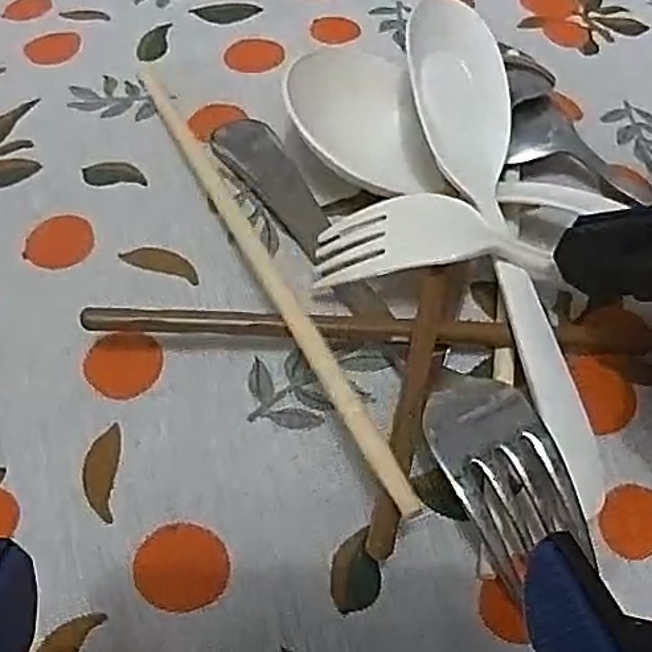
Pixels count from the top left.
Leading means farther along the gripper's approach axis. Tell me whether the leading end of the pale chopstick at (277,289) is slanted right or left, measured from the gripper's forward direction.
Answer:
Left.
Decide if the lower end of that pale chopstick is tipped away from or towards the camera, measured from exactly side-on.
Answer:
Towards.
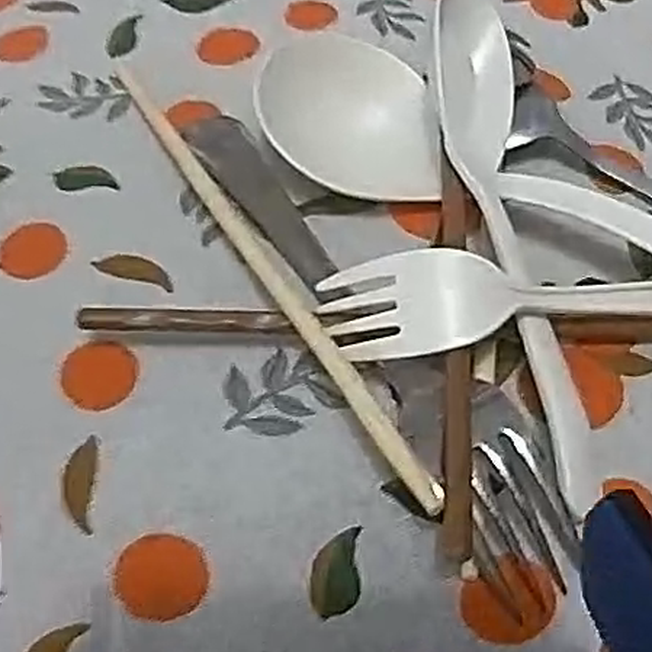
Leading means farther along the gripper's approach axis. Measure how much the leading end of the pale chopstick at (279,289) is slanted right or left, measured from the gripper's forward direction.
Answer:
32 degrees left.
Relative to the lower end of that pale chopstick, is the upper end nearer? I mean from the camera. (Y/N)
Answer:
N
